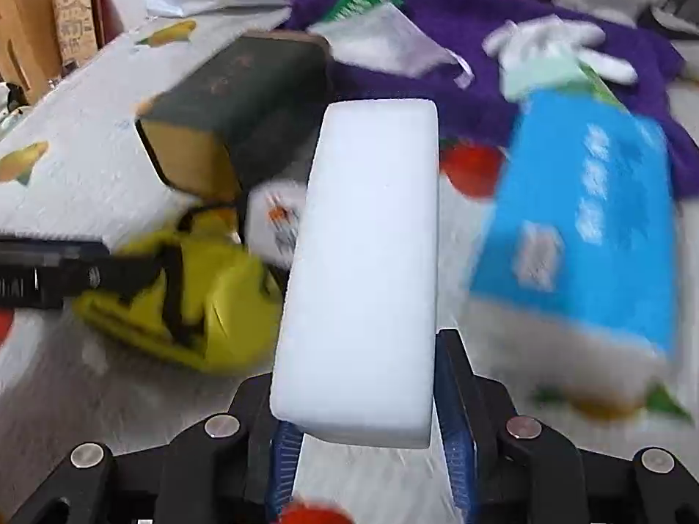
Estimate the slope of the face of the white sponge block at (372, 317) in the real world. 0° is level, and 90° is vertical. 14°
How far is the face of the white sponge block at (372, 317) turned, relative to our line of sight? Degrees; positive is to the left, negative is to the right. 8
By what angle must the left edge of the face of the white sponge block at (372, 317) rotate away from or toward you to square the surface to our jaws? turn it 8° toward me
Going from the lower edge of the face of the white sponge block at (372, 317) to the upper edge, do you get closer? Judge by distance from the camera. no
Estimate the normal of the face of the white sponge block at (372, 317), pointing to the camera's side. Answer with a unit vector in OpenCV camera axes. (-0.18, -0.40, -0.90)
